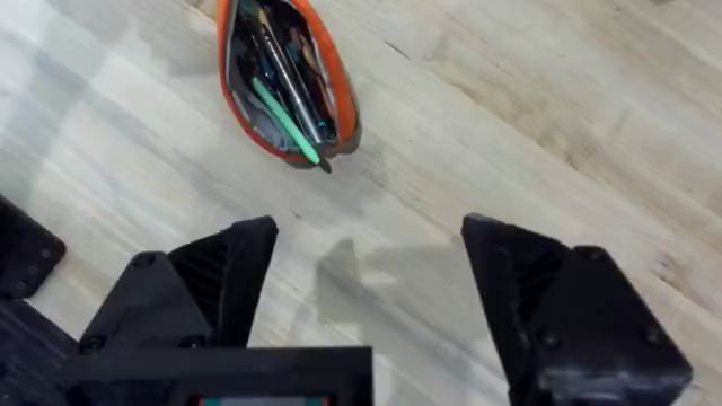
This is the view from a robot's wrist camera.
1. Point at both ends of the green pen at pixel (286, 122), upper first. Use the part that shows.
(252, 78) and (318, 163)
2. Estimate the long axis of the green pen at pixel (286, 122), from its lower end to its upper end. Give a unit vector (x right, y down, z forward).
(-0.59, -0.76, 0.26)
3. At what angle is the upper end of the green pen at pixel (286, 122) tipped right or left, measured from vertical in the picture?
38° left
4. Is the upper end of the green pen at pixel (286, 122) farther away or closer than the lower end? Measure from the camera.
farther away
